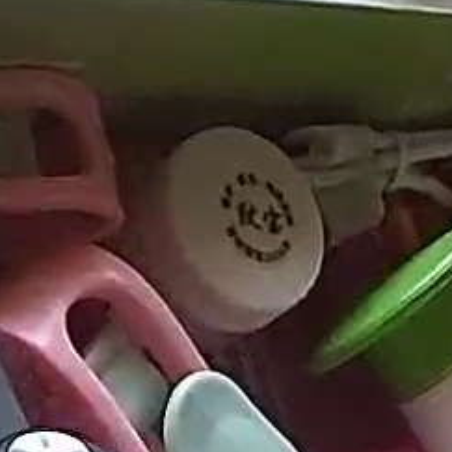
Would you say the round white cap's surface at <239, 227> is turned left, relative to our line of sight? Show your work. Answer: Normal (right, down, forward): (0.57, -0.39, -0.72)
Result: no
